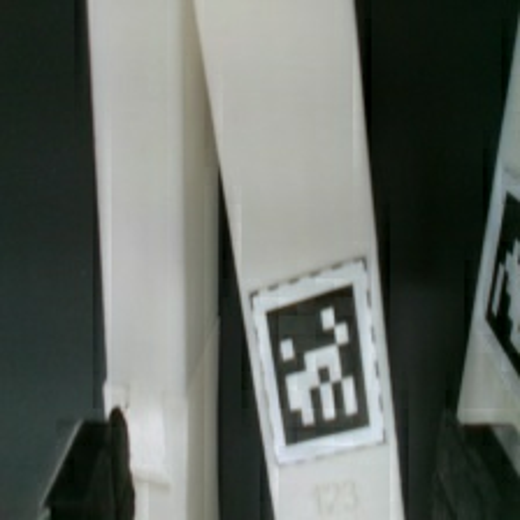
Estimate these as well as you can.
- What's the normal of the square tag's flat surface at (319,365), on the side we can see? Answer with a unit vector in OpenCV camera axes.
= (-0.16, 0.29, -0.94)
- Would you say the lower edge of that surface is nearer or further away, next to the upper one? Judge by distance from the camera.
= further away
